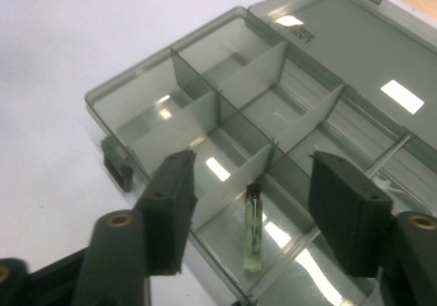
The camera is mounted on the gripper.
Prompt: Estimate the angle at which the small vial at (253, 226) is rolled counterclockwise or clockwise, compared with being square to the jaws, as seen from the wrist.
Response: clockwise by 3°

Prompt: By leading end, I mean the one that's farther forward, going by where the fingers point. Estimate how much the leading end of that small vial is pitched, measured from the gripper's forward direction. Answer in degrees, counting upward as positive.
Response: 48

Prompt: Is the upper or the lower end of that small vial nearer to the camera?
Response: the lower end

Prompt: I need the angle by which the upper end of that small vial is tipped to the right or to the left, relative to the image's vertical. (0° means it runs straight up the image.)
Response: 0°

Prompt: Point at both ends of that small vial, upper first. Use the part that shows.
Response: (253, 182) and (252, 273)

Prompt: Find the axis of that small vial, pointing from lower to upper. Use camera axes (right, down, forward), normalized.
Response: x=0.05, y=-0.91, z=0.40

